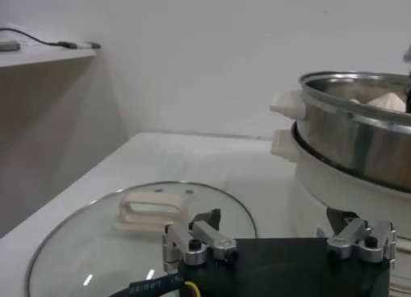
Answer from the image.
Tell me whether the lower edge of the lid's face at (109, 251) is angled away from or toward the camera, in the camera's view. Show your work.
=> Normal (right, down, forward): (-0.03, -0.90, -0.44)
Result: toward the camera
